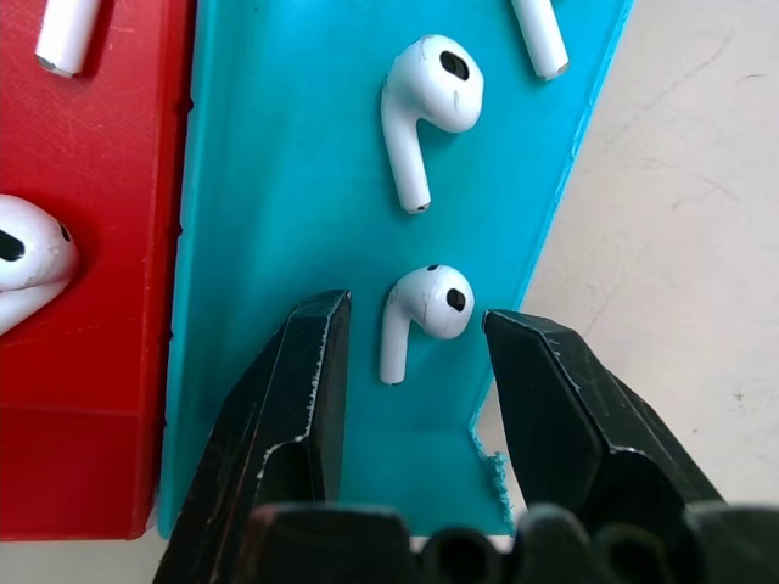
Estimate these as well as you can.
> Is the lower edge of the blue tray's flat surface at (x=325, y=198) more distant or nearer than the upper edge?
more distant
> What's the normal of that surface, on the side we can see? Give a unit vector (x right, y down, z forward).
x=0.24, y=0.36, z=-0.90
